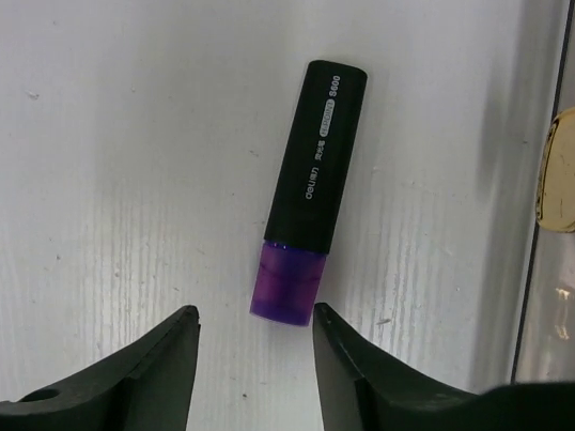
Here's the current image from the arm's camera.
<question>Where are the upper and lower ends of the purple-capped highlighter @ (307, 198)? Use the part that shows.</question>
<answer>(341, 64) and (275, 320)</answer>
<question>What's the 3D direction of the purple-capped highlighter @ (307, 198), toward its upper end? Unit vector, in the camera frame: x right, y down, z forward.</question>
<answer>(0.25, -0.97, -0.04)</answer>
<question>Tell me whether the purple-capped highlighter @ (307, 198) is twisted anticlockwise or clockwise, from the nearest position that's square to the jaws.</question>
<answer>clockwise</answer>
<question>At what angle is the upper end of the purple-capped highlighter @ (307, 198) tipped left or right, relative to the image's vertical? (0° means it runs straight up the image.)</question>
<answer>right by 15 degrees</answer>
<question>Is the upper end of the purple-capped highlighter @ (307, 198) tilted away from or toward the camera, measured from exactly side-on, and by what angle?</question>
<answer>0 degrees</answer>
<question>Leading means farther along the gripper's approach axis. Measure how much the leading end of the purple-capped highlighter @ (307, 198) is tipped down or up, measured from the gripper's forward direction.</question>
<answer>up by 49 degrees</answer>
